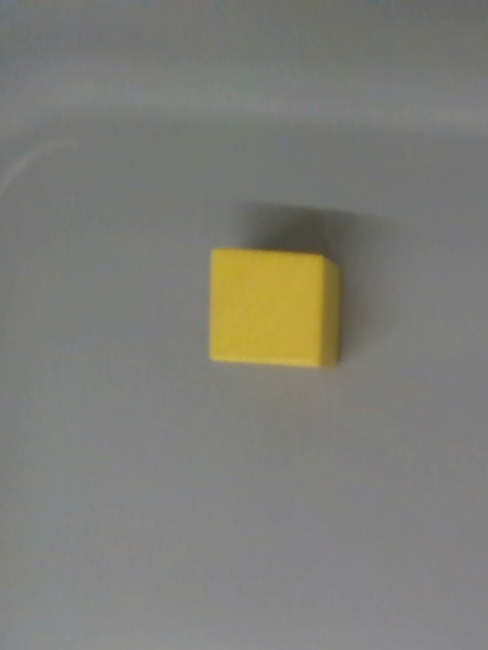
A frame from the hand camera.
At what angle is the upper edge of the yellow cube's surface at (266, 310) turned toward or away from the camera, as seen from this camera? 4 degrees away
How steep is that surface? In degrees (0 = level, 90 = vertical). 1 degree
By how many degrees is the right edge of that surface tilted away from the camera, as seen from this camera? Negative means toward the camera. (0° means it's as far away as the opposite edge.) -11
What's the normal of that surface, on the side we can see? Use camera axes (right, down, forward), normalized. [-0.22, -0.06, -0.97]
